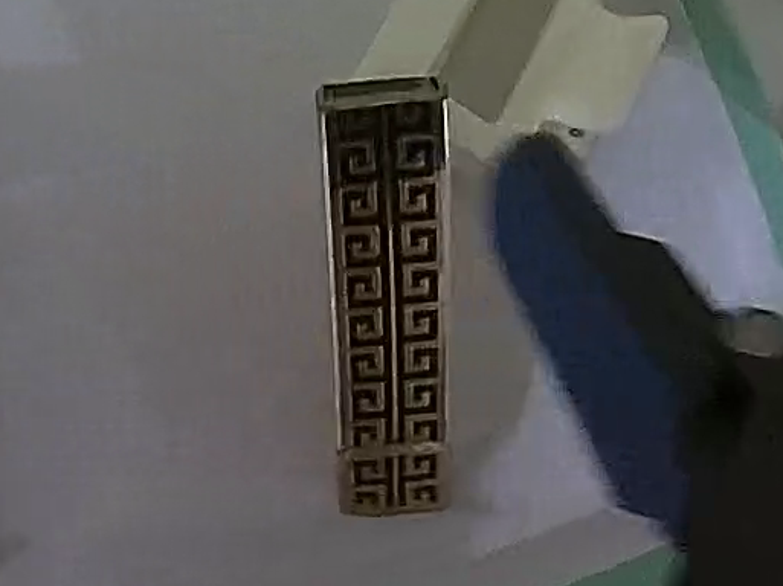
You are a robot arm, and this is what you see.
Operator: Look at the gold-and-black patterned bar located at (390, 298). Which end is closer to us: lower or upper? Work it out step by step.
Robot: Ends: lower (393, 514); upper (378, 79)
Axis, upper to lower (right, down, forward): [0.05, 0.92, 0.40]
Result: The upper end
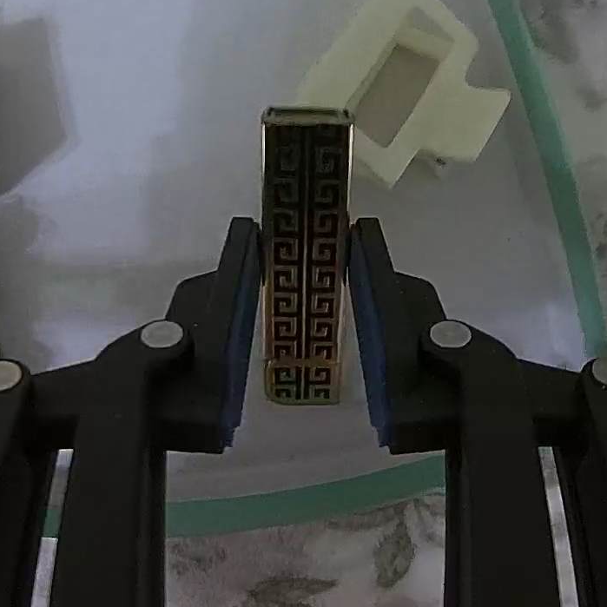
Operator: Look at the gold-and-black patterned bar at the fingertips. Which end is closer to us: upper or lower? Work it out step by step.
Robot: Ends: lower (303, 404); upper (304, 108)
Axis, upper to lower (right, down, forward): [0.00, 0.88, 0.47]
Result: The upper end
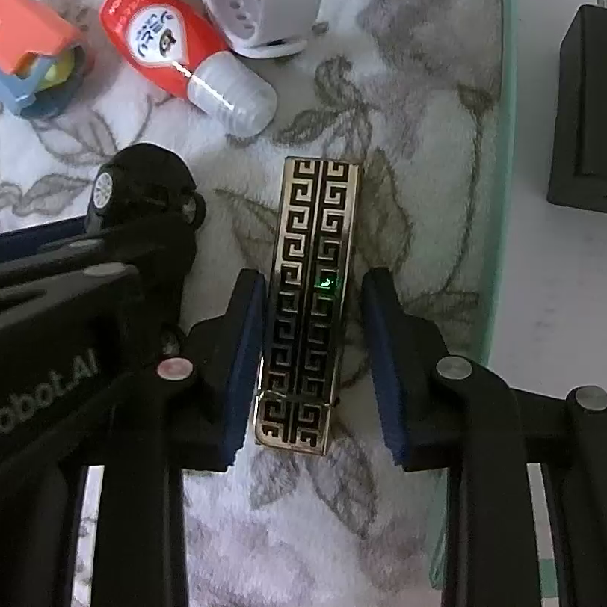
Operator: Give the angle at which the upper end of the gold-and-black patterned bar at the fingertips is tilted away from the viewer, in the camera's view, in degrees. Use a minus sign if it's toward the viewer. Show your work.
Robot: Ends: upper (327, 159); lower (289, 450)
Axis, lower to upper (right, down, forward): [0.12, -0.98, -0.17]
Result: -11
